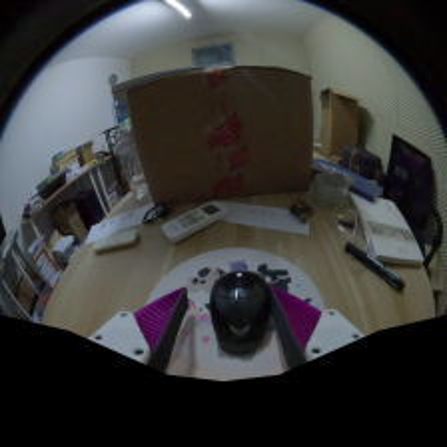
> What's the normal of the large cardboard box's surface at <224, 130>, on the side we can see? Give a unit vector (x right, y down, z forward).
[0.04, 0.59, -0.80]
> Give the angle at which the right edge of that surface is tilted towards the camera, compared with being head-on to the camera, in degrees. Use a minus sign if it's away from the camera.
-3
